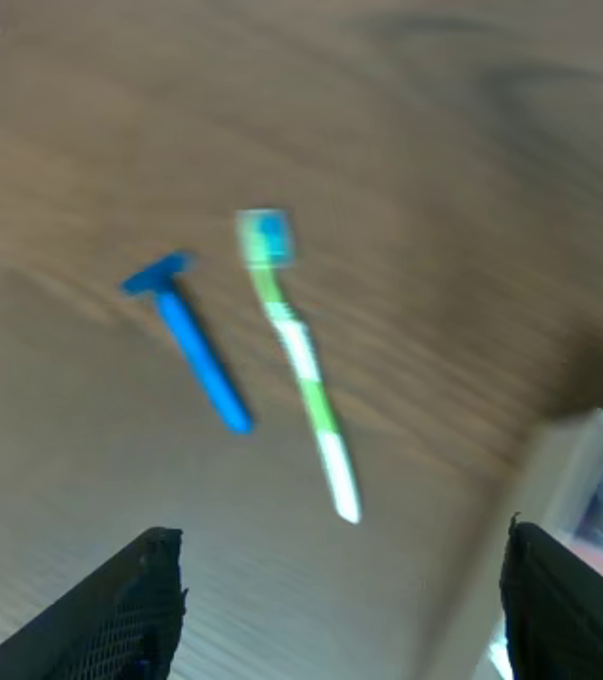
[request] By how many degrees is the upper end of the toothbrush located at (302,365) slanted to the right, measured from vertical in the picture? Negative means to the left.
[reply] -20
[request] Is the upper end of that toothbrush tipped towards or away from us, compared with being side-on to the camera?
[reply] away from us
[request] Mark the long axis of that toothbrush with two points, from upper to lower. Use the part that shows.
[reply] (247,209) and (358,521)
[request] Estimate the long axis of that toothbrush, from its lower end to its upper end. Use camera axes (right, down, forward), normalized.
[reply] (-0.33, -0.91, 0.25)
